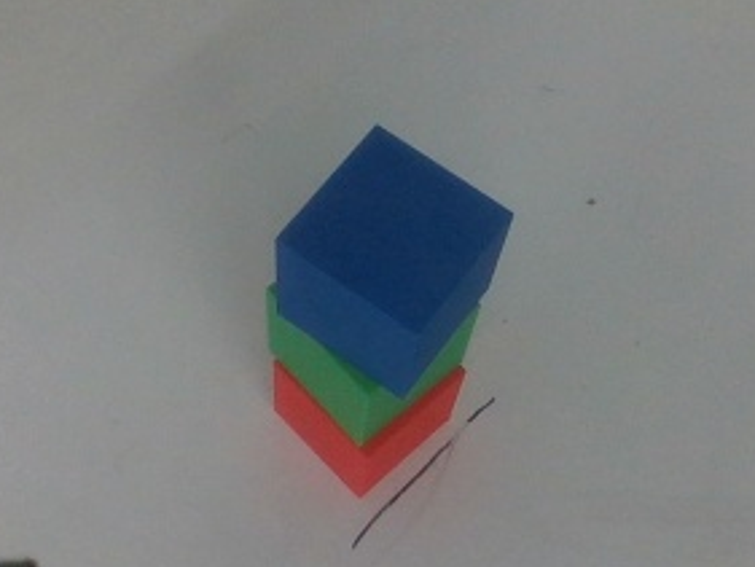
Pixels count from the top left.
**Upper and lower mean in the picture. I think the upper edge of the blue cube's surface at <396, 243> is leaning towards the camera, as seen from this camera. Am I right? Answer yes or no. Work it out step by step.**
Normal (right, down, forward): [0.00, -0.40, -0.92]
Result: No

